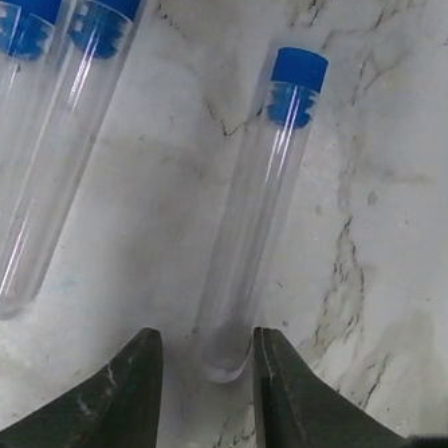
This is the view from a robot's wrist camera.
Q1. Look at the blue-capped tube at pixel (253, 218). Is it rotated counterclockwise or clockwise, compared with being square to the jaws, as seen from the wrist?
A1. clockwise

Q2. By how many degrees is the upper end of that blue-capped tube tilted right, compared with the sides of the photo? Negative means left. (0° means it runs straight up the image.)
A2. 15

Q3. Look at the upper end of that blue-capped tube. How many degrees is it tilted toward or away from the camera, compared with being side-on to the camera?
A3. toward the camera by 3 degrees

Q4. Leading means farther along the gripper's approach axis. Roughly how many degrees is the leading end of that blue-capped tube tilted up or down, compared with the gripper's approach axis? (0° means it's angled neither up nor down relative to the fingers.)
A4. up by 49 degrees

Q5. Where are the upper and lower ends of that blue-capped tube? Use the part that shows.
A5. (299, 48) and (209, 380)

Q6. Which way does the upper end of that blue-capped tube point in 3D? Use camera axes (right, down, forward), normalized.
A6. (0.26, -0.96, -0.07)

